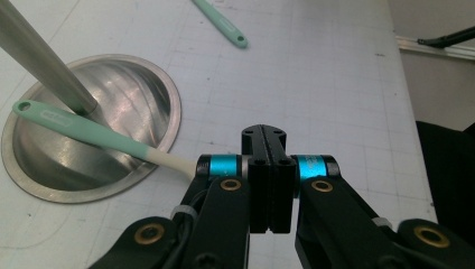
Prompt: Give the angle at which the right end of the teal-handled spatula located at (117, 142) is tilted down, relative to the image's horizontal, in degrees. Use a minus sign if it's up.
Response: 20

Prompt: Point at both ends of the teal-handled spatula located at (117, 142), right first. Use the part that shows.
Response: (196, 170) and (13, 105)

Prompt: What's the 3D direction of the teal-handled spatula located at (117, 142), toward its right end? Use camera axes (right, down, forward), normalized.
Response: (0.94, 0.34, 0.05)

